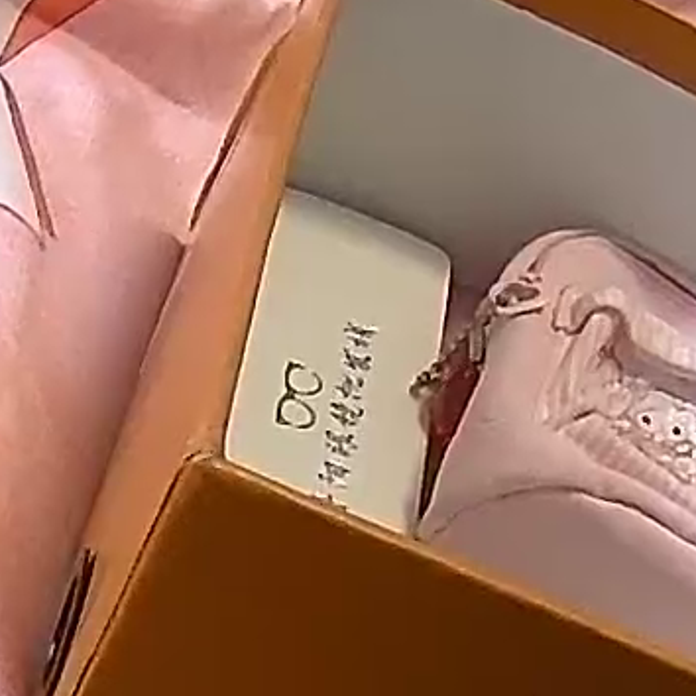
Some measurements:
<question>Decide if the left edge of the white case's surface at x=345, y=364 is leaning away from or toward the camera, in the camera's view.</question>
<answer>Toward.</answer>
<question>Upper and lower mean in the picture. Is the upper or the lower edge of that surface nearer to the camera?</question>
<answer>Lower.</answer>
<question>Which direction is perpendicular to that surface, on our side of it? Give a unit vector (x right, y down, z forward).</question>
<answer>x=0.37, y=-0.71, z=-0.59</answer>
